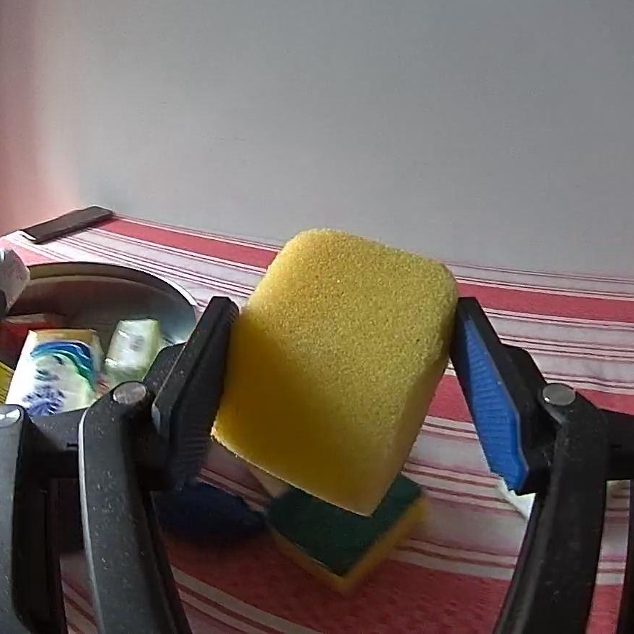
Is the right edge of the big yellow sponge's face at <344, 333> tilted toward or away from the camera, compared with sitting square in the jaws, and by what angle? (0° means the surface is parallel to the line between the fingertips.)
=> Toward by 3°
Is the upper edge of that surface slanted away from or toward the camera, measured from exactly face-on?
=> Away
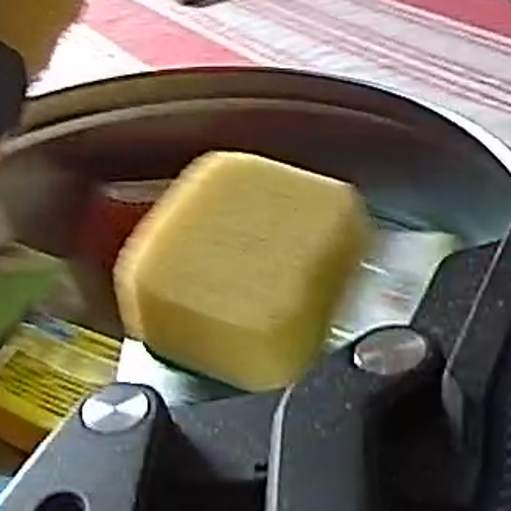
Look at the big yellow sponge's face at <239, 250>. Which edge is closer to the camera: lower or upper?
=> Lower
